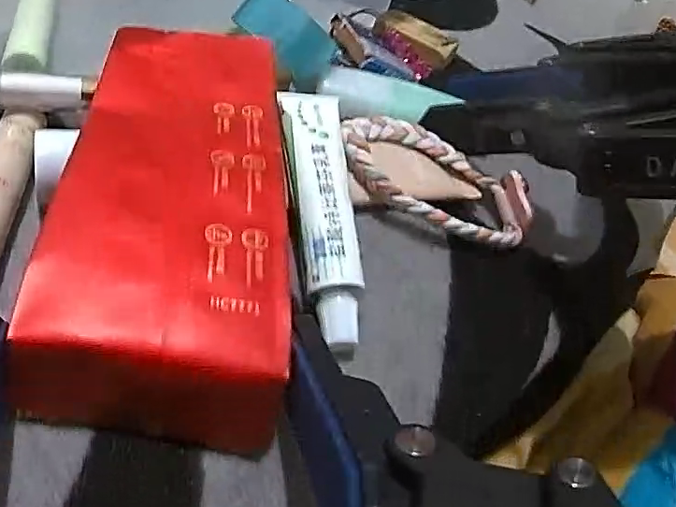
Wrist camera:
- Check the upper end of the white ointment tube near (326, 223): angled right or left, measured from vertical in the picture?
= Left.
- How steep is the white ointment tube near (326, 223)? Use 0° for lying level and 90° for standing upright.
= 11 degrees.
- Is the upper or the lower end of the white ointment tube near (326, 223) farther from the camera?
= The upper end.
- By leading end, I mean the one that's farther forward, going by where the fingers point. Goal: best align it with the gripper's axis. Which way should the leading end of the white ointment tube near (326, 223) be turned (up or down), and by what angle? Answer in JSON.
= {"turn": "down", "degrees": 40}
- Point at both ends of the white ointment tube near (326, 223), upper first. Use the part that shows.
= (304, 88) and (342, 358)
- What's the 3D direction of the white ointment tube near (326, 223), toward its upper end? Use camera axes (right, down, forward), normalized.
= (-0.13, -0.89, 0.44)
